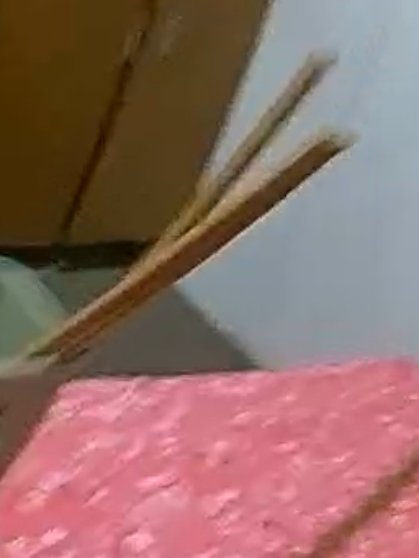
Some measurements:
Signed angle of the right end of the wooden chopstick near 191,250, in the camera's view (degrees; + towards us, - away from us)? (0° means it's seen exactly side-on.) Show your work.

Ends: right 344,129; left 31,362
Axis, left to right (right, down, forward): [0.78, -0.52, -0.35]
Result: 21

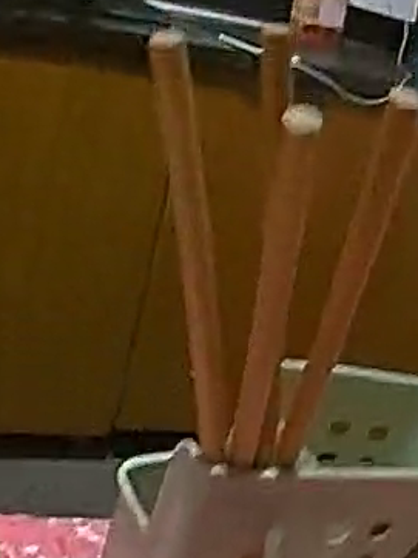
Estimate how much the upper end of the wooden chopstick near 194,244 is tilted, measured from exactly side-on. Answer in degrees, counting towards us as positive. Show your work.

Ends: upper 164,29; lower 215,461
Axis, lower to upper (right, down, forward): [-0.07, -0.80, -0.59]
Result: 36

